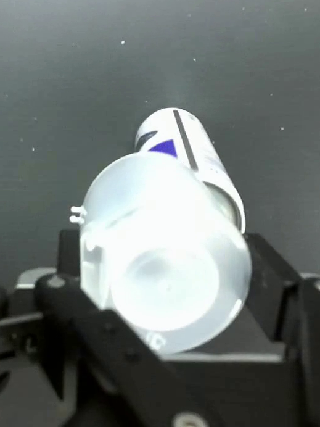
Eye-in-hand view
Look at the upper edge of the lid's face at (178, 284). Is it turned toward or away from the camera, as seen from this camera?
toward
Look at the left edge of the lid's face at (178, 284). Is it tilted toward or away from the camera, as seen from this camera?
toward
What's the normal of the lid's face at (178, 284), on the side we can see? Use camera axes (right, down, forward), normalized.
(0.16, 0.36, -0.92)
